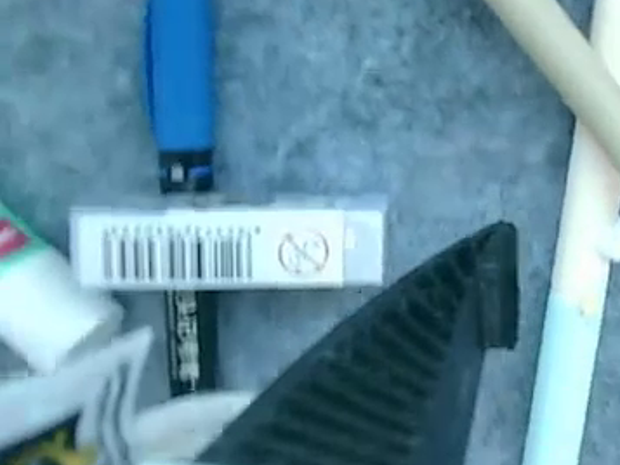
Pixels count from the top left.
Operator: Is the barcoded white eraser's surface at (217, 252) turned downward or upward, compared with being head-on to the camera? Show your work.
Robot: Normal (right, down, forward): x=-0.15, y=0.27, z=-0.95
Result: Down.
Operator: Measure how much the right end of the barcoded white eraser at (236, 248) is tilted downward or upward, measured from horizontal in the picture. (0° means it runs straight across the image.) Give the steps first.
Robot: Ends: right (384, 247); left (67, 248)
Result: 0 degrees.
